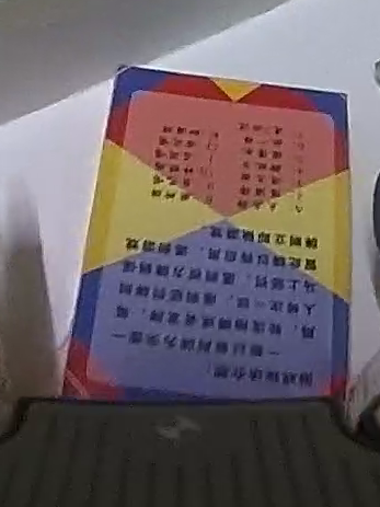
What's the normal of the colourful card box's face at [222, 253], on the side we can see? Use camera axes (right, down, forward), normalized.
(0.10, -0.39, -0.92)
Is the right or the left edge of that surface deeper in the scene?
Right.
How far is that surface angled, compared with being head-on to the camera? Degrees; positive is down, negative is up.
-23
